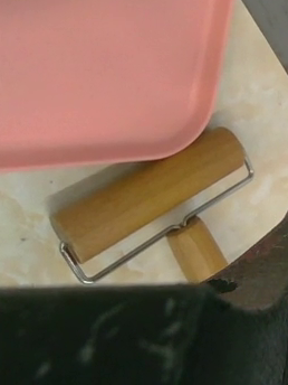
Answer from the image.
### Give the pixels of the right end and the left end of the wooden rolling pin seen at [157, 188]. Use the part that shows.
[238, 141] and [63, 244]

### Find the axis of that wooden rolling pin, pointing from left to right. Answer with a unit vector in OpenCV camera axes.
[0.83, -0.51, 0.23]

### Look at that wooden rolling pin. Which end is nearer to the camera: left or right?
left

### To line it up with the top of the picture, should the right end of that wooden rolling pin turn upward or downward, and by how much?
turn it 30 degrees down

